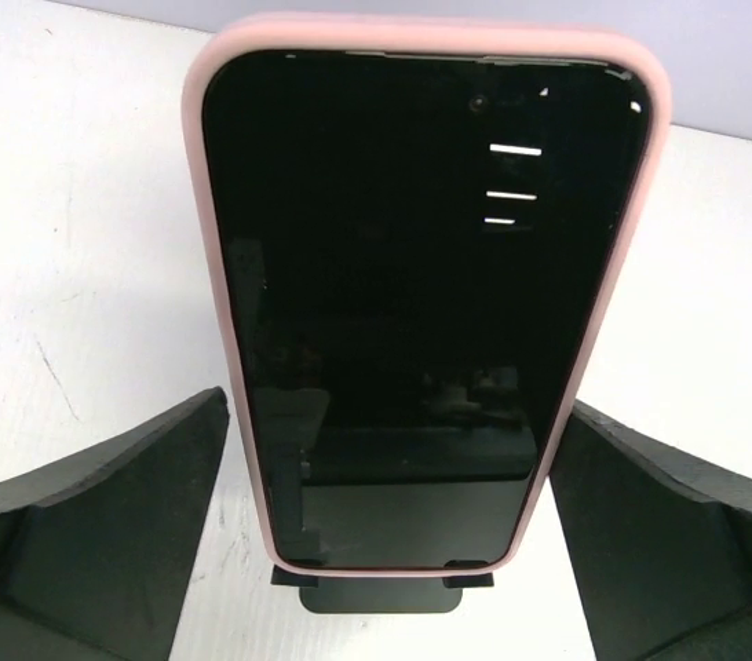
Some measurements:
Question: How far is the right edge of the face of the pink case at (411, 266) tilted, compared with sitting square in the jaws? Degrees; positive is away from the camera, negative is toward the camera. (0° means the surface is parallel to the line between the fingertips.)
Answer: 0

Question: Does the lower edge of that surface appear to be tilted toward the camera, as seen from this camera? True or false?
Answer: false

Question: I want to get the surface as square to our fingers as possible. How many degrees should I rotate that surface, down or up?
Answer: turn it down by 12 deg

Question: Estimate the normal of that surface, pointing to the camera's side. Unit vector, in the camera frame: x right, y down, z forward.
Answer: [-0.02, 0.62, -0.79]

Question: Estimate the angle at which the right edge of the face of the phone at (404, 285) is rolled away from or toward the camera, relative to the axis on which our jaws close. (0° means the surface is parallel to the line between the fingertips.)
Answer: 0 deg

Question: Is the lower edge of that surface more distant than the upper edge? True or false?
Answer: true

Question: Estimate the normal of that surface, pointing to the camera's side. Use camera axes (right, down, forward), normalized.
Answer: [-0.02, 0.62, -0.79]

